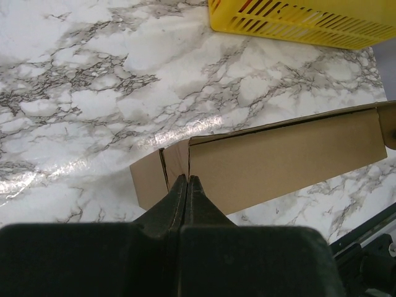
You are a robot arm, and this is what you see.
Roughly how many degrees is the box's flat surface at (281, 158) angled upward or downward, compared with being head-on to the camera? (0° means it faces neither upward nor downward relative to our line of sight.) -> down by 3 deg
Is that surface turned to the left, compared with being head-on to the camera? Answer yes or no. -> no
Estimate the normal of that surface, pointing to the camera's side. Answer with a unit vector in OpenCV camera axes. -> [0.40, 0.00, -0.92]
